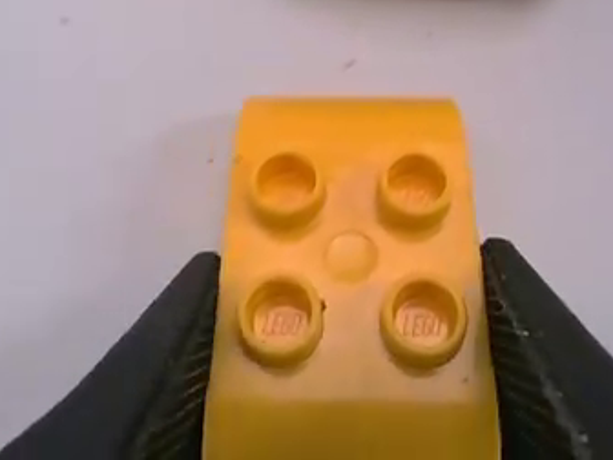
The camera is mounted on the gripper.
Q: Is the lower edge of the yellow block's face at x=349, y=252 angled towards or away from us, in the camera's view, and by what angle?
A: 20° towards.
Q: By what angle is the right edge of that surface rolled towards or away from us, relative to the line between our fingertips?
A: 0°.
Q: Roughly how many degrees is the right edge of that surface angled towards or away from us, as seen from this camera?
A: 0°.
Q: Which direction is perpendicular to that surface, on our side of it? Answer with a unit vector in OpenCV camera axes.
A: (-0.05, -0.37, -0.93)
